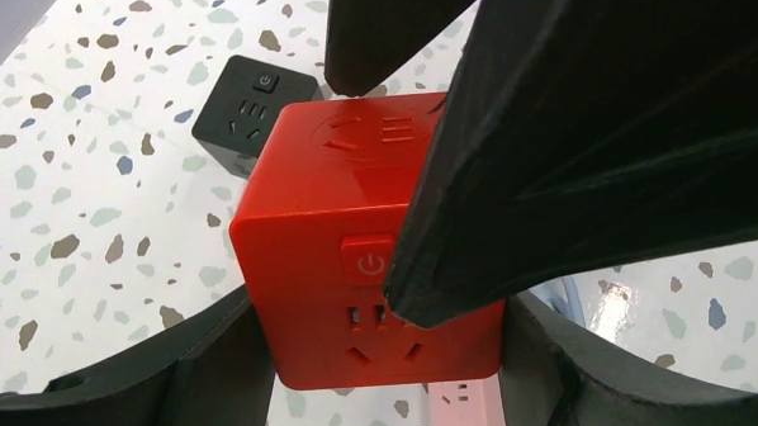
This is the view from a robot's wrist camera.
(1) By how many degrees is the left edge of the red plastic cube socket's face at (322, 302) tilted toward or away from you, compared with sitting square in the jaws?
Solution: Toward me by 2°.
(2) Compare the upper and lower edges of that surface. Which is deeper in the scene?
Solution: The lower edge.
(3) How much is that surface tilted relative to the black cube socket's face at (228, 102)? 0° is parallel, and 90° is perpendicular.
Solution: 52°.
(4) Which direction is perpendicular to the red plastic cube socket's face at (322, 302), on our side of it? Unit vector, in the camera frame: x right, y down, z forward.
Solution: [-0.02, 0.58, -0.82]
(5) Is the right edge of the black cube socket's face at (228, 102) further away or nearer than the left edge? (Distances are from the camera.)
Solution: Nearer.
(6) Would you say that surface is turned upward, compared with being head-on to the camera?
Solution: Yes.
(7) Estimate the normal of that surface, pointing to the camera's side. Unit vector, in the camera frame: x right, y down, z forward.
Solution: [-0.10, -0.29, -0.95]
